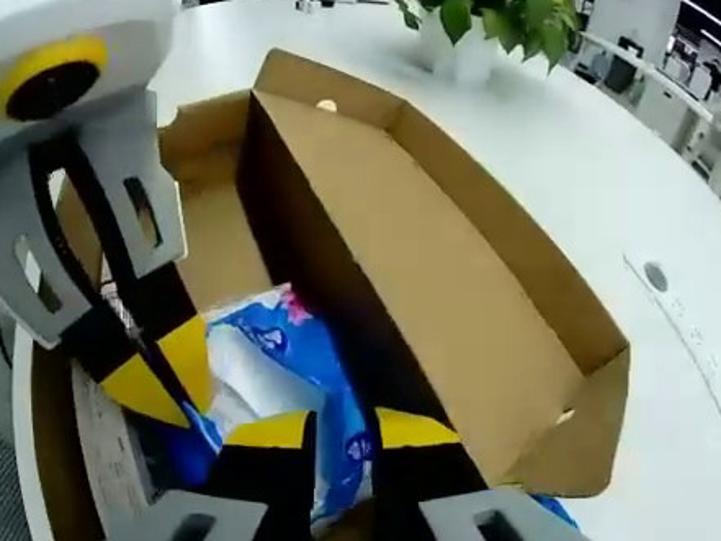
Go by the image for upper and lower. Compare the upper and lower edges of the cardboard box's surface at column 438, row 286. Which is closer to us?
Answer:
Lower.
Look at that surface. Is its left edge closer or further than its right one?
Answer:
Closer.
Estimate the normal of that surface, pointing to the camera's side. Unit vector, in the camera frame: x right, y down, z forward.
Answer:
[0.50, -0.67, -0.55]
